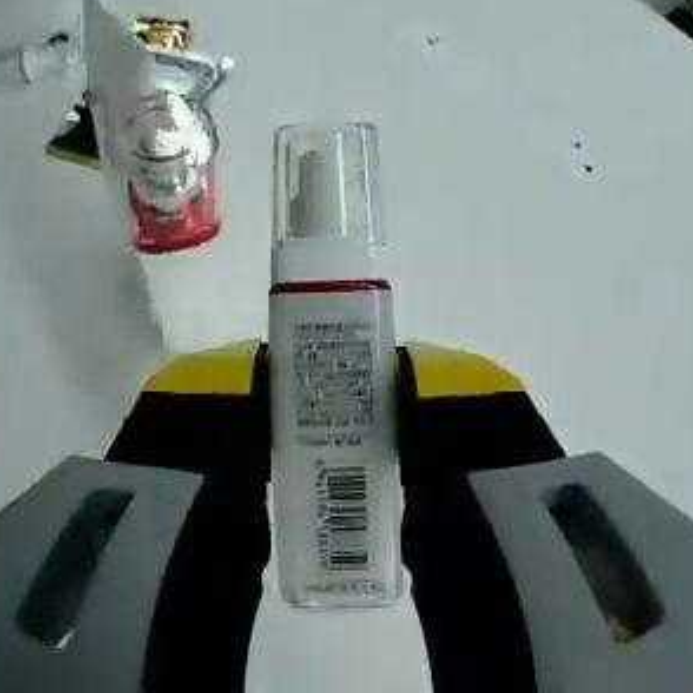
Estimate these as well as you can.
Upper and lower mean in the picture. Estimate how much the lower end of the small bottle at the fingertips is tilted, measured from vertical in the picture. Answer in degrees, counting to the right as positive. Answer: 2
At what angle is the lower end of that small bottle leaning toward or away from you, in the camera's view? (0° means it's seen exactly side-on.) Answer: Away by 5 degrees.
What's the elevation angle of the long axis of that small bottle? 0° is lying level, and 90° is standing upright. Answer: 22 degrees.
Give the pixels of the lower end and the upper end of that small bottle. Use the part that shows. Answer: 341,607 and 325,124
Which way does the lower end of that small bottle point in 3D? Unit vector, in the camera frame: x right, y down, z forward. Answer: x=0.03, y=1.00, z=0.02
